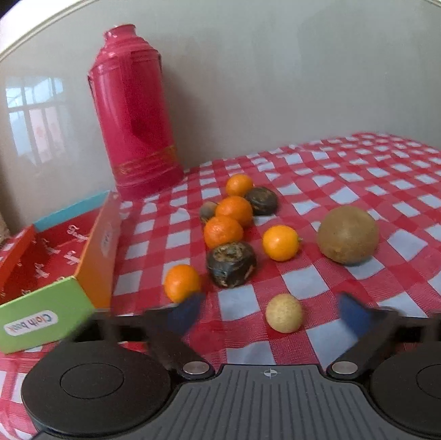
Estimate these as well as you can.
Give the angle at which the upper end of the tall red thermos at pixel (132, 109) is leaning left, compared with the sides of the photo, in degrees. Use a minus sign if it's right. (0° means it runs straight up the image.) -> 10
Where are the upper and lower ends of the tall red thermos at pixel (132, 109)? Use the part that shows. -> (122, 24) and (152, 194)
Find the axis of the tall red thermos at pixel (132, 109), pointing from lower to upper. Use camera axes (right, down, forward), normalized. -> x=-0.18, y=-0.86, z=-0.47
